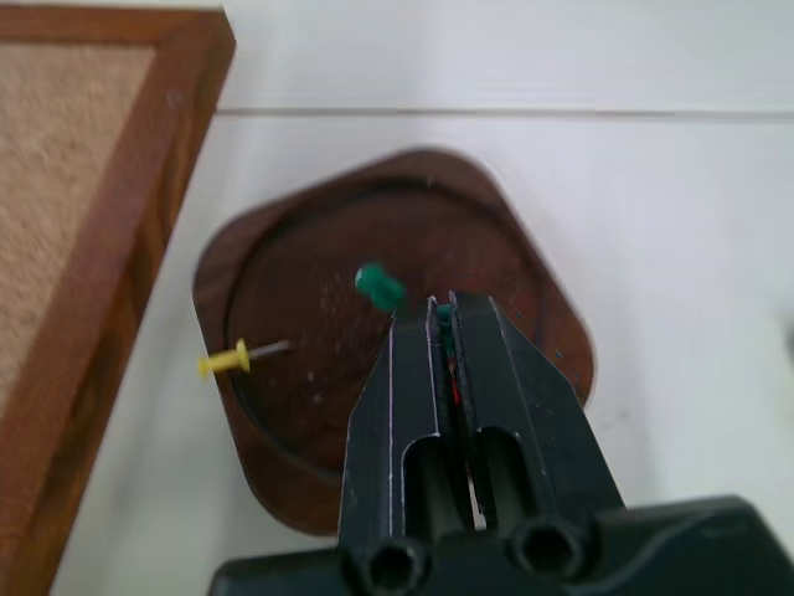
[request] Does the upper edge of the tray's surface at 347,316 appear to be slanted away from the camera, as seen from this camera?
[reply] yes
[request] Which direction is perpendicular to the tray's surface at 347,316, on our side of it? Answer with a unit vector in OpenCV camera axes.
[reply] (0.04, -0.40, -0.92)
